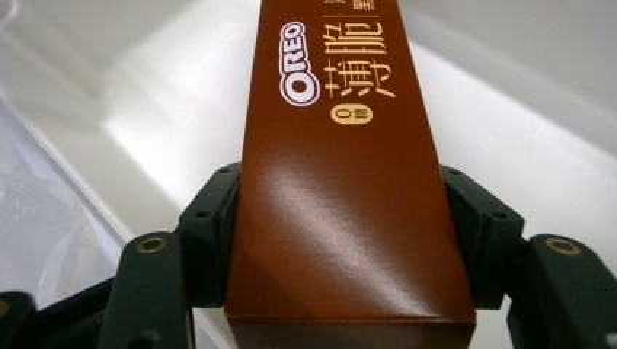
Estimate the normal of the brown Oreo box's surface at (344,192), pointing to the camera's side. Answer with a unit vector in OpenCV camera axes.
x=-0.01, y=-0.52, z=-0.86
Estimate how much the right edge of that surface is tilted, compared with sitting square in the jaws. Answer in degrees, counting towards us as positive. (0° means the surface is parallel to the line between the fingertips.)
1
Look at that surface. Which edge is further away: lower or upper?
upper
